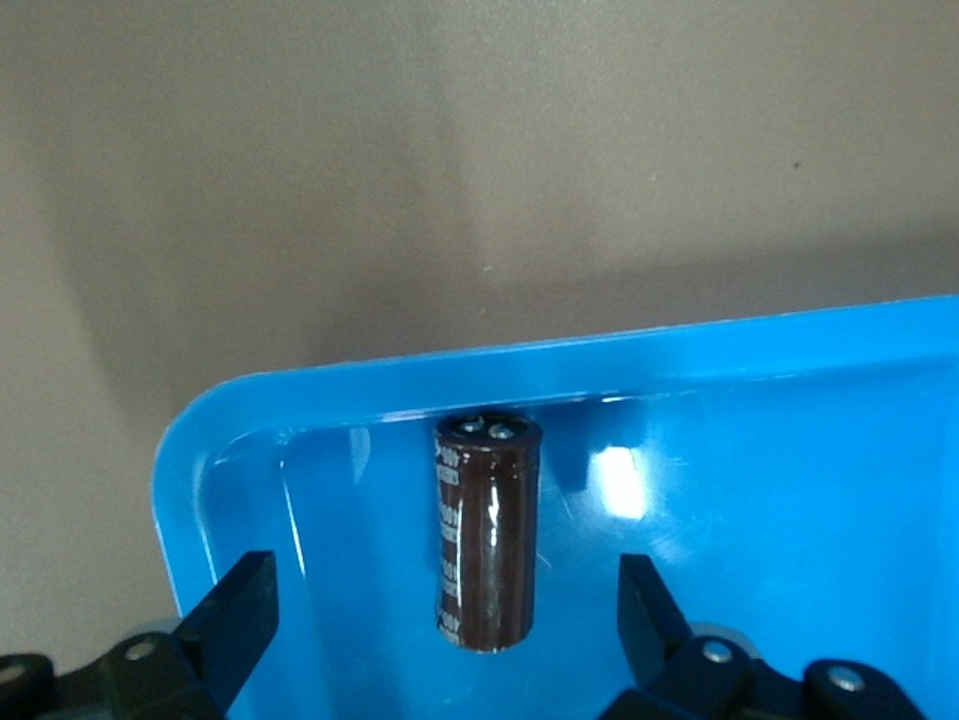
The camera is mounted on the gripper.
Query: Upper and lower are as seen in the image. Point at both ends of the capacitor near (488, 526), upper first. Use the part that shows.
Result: (484, 411) and (492, 651)
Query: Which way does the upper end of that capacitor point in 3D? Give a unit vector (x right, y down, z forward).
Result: [-0.03, -0.97, -0.22]
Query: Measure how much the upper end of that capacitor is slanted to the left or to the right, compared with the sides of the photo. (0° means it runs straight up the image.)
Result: 2° to the left
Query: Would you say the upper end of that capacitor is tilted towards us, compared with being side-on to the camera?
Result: Yes
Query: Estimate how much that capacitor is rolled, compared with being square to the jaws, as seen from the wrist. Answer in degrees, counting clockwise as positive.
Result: -1
